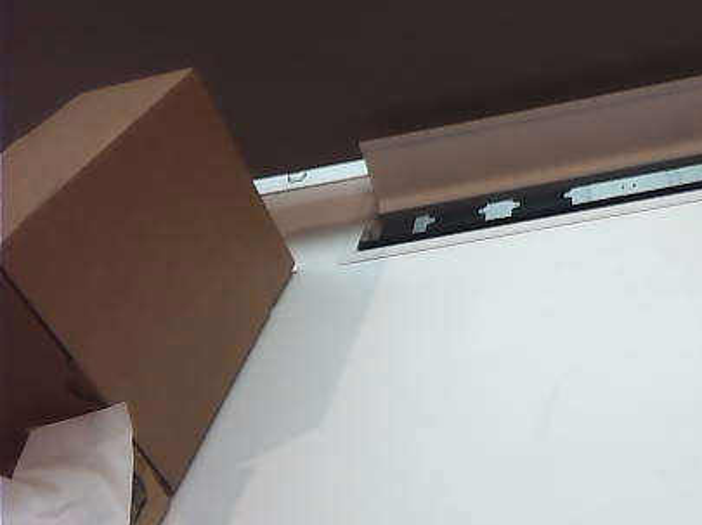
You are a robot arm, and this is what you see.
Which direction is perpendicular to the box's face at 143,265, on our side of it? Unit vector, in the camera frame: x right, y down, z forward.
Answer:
x=0.90, y=-0.18, z=-0.39
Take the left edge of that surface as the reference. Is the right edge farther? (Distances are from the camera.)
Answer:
Yep.
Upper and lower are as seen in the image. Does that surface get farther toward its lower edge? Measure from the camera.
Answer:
Nope.
